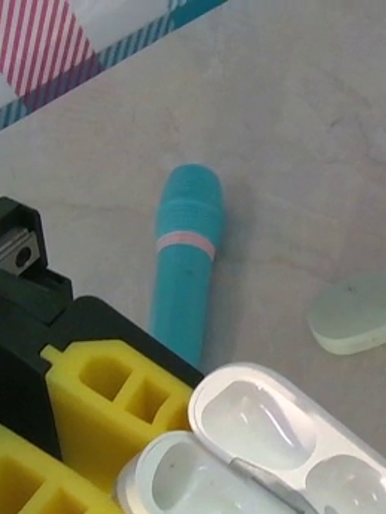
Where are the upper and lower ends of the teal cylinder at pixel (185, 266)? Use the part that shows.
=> (195, 164) and (175, 365)
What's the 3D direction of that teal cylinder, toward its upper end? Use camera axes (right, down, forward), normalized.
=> x=0.10, y=-0.86, z=0.50
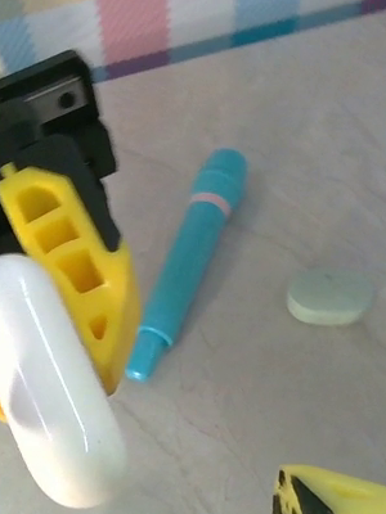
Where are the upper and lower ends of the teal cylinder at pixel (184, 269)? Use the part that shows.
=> (234, 150) and (136, 380)
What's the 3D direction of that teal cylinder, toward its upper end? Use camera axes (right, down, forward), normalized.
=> x=0.32, y=-0.78, z=0.54
